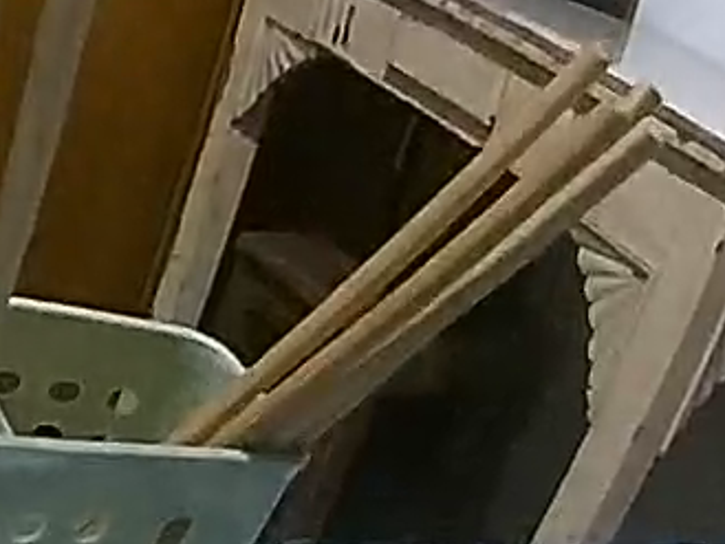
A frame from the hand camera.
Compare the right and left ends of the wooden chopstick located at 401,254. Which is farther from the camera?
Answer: left
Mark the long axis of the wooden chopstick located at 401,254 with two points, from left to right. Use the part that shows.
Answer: 181,448 and 605,47
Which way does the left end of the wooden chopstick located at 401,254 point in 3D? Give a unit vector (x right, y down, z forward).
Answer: (-0.72, 0.62, 0.30)
